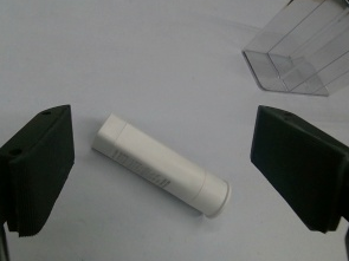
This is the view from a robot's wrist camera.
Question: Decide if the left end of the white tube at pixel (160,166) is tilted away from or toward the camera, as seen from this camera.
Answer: Toward

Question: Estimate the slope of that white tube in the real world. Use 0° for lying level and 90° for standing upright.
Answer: 5 deg

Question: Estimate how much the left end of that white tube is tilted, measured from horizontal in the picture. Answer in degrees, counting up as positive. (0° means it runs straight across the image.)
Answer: 30

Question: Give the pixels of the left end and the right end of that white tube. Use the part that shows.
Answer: (99,130) and (226,204)

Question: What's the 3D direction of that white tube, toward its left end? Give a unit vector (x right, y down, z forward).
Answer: (-0.85, -0.51, -0.13)

